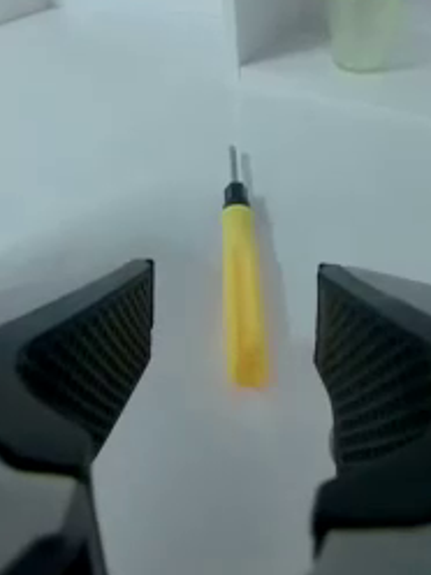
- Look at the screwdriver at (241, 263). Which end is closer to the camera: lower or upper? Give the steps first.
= Ends: upper (235, 146); lower (249, 388)
Axis, lower to upper (right, down, forward): [0.01, -0.85, 0.53]
Result: Lower
